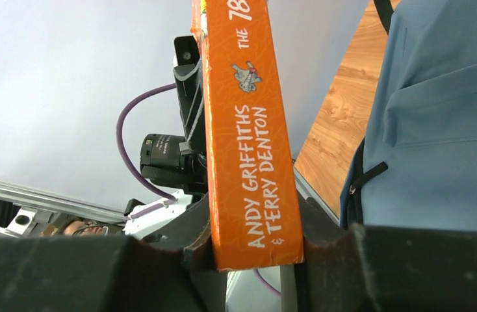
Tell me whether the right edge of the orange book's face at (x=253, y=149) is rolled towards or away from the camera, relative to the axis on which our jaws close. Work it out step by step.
Normal (right, down, forward): (0.11, -0.31, -0.94)
Line between the fingertips: (1.00, -0.01, -0.07)
Result: Away
